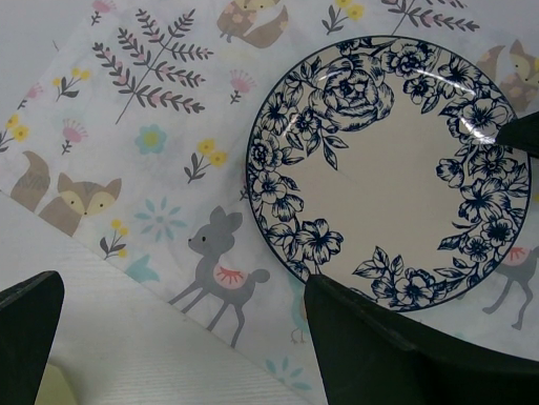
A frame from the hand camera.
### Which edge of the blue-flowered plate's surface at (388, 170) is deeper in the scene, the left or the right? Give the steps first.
Normal (right, down, forward): (0.11, -0.16, -0.98)
Result: right

